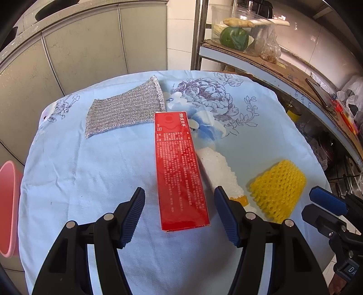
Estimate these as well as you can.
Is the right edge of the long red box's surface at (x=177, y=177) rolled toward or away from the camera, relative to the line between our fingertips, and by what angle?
Away by 3°
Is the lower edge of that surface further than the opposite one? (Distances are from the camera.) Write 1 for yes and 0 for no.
0
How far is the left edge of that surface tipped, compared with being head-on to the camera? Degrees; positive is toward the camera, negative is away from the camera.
3
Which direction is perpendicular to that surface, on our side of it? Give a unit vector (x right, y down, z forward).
x=0.07, y=-0.57, z=-0.82
